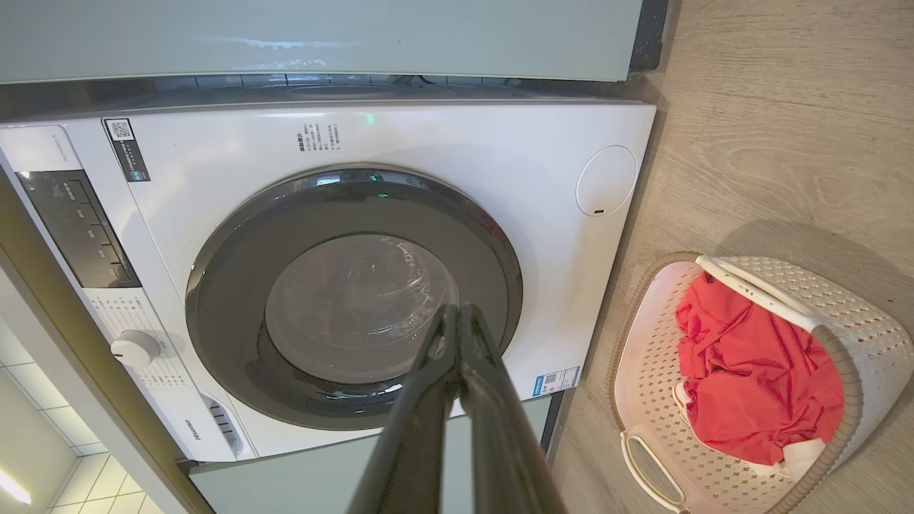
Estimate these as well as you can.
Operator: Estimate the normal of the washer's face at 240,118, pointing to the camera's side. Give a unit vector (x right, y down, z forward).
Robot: (0.25, 0.47, -0.85)
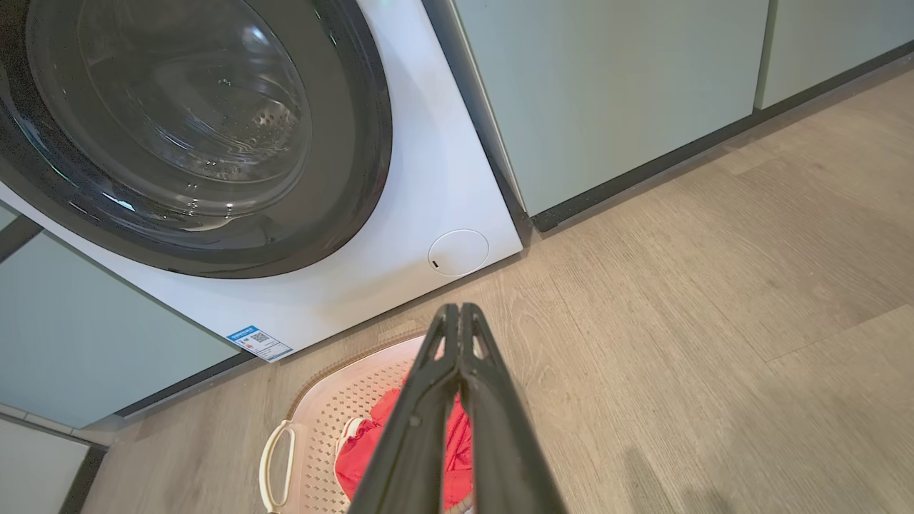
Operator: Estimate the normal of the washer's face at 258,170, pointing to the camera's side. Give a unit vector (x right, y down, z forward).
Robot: (0.13, 0.64, -0.76)
